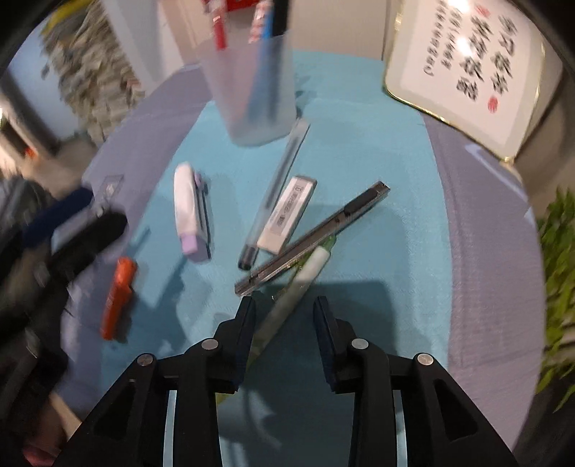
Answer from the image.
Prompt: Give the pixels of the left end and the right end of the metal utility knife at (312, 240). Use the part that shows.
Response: (236, 294) and (387, 184)

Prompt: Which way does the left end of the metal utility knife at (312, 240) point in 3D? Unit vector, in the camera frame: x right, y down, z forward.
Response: [-0.81, 0.56, -0.18]

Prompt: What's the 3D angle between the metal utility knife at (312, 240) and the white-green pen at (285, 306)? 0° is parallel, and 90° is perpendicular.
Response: 19°

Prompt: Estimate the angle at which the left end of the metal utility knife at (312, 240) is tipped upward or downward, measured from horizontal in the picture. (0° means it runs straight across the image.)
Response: 36° downward

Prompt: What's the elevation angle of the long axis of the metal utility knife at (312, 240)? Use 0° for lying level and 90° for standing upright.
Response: 0°

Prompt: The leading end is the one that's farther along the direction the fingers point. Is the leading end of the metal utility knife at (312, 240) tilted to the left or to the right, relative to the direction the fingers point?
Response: To the right

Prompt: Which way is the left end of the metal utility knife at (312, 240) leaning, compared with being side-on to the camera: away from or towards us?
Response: Towards us

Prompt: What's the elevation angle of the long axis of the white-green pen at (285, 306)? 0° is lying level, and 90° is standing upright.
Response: 3°

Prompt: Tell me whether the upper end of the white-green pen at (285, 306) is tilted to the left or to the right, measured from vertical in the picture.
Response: To the right

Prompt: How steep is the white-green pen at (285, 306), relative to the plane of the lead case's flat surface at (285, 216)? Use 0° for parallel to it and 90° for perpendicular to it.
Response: 3°

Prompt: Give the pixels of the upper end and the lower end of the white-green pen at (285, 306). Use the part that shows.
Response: (325, 247) and (242, 364)

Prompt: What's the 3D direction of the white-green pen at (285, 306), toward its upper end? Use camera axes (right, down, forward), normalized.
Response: [0.57, -0.78, 0.25]

